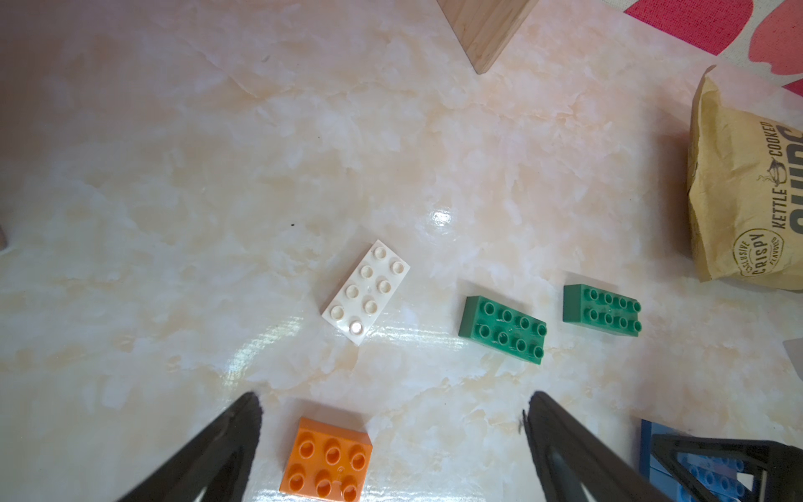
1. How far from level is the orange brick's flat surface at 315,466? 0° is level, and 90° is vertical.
1 deg.
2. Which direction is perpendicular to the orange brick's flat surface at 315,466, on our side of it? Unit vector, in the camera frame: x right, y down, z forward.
[0.26, -0.19, -0.95]
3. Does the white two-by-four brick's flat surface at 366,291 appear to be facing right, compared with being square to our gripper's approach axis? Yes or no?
Yes.
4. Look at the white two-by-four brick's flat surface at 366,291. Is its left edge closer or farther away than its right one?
Closer.
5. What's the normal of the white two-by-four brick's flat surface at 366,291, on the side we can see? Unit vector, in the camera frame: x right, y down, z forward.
[0.27, -0.21, -0.94]
